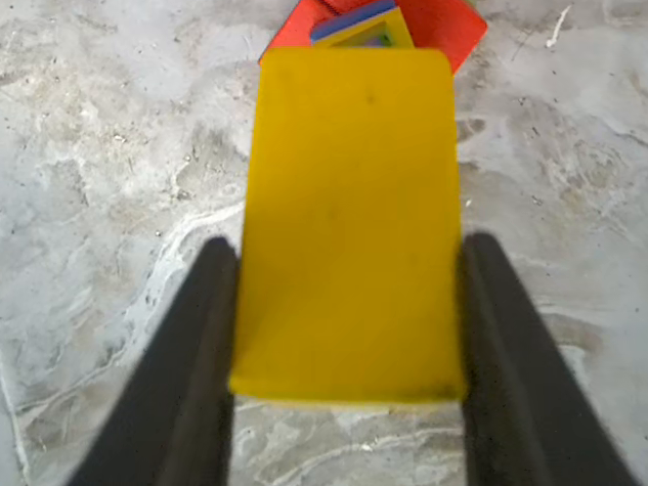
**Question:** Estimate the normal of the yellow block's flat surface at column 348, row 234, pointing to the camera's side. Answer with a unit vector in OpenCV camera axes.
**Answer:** (-0.03, -0.21, -0.98)

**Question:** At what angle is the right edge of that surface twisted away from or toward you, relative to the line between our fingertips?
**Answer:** Toward me by 1 degree

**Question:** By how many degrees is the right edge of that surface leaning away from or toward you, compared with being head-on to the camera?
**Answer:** 0 degrees

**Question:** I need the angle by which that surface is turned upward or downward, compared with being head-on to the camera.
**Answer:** Upward by 13 degrees

